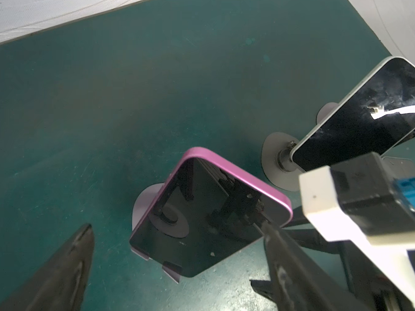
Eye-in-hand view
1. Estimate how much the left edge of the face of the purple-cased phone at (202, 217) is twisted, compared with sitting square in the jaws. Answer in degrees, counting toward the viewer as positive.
-17
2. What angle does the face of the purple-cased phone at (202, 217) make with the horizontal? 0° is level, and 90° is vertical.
59 deg.
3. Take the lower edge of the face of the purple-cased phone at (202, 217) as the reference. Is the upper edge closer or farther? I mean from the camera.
Closer.
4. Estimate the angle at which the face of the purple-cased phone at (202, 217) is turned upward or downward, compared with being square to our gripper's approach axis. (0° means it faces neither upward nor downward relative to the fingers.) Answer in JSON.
{"direction": "down", "degrees": 7}
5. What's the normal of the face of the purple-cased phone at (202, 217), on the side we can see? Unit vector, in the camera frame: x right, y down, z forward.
(-0.19, 0.65, -0.74)
